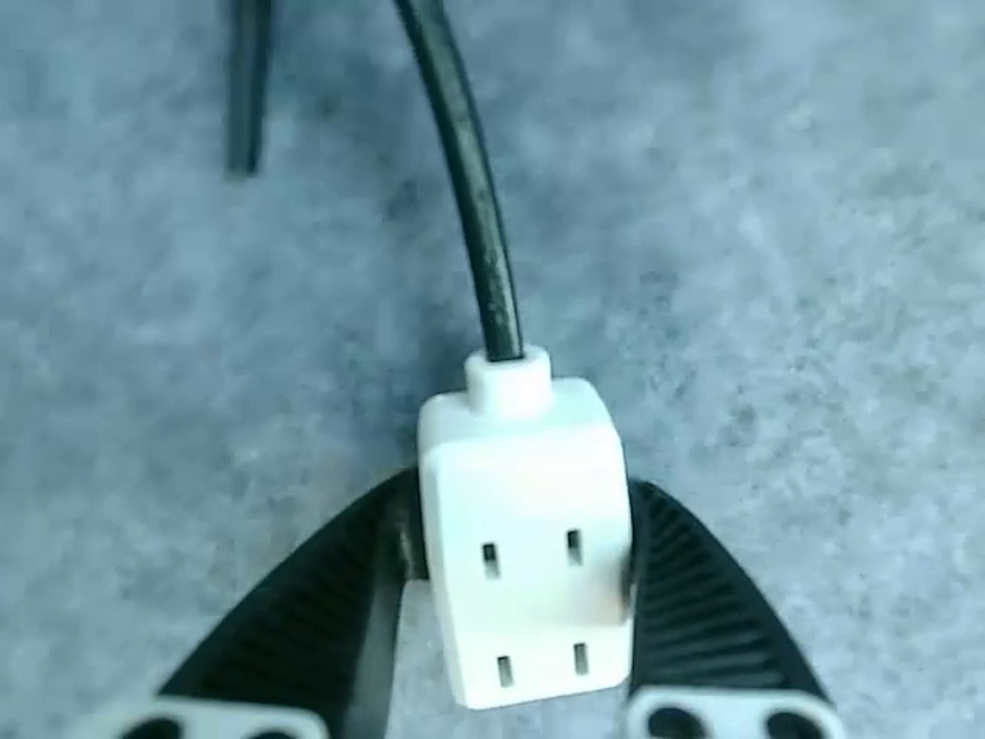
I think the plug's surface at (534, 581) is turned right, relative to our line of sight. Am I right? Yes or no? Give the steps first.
Normal (right, down, forward): x=0.09, y=0.32, z=-0.94
Result: yes

